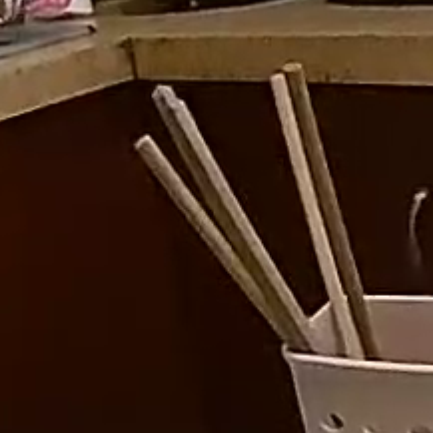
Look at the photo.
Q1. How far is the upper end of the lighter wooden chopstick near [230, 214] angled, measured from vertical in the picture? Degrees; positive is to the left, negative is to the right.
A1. 29

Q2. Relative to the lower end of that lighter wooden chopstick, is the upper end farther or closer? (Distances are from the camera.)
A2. closer

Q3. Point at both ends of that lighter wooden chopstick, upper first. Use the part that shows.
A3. [160, 84] and [305, 342]

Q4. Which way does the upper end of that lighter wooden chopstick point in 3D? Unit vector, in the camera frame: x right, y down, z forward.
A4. [-0.49, -0.84, -0.25]

